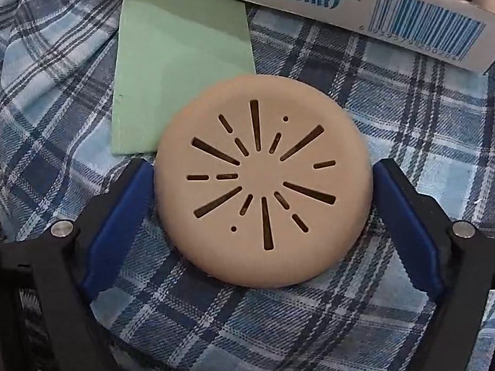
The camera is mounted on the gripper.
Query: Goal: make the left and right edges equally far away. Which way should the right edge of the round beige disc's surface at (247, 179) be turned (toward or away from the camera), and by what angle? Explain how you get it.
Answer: Normal (right, down, forward): [-0.09, -0.20, -0.98]
Result: turn it away from the camera by 6°
